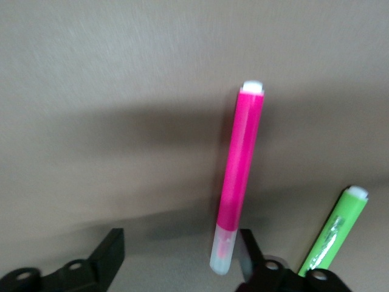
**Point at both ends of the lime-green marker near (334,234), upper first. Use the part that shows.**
(362,188) and (305,279)

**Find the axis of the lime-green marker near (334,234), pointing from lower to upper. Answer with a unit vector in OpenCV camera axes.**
(0.40, -0.90, -0.19)

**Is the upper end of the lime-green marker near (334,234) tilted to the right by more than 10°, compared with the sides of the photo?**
Yes.

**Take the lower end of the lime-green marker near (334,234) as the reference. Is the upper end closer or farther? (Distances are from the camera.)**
Closer.

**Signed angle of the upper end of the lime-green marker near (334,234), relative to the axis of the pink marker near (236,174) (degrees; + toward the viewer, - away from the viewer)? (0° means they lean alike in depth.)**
-11

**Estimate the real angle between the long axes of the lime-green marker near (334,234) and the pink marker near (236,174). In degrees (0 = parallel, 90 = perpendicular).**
16°.

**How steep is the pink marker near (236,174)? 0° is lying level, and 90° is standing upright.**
1°.

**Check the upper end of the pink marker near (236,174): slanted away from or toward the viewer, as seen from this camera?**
Toward.

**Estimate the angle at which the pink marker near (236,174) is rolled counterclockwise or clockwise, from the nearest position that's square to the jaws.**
9° CW.

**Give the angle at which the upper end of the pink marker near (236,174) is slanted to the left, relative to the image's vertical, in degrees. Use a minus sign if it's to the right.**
-11

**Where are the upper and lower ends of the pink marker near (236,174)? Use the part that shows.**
(254,80) and (217,273)

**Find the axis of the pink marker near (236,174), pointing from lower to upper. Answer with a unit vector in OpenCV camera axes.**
(0.13, -0.96, -0.23)

